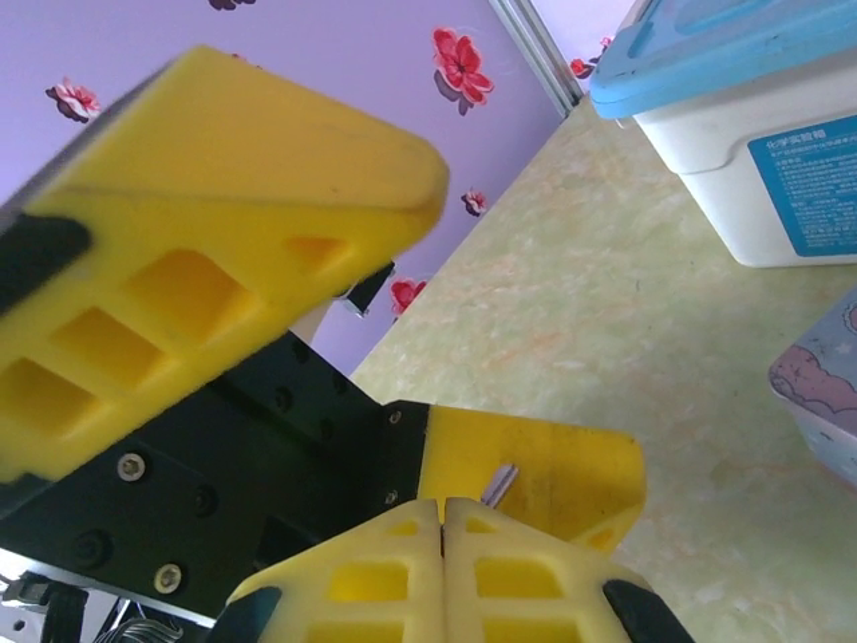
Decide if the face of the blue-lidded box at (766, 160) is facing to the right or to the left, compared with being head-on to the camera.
To the left
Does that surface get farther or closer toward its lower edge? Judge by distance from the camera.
Farther
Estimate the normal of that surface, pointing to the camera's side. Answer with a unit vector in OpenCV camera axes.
(-0.45, 0.84, -0.30)
